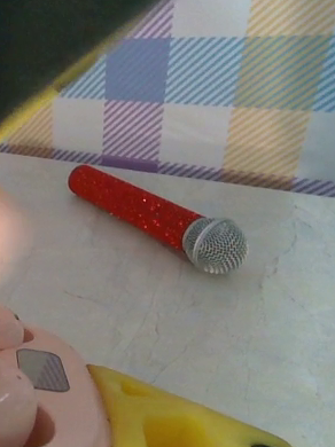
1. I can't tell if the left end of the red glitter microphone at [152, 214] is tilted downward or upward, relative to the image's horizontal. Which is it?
Upward.
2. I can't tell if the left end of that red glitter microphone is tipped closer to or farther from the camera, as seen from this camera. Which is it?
Farther from the camera.
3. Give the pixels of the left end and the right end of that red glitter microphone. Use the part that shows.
[71, 172] and [242, 262]
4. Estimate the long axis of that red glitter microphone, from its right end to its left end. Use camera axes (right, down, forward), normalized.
x=-0.68, y=-0.38, z=0.63
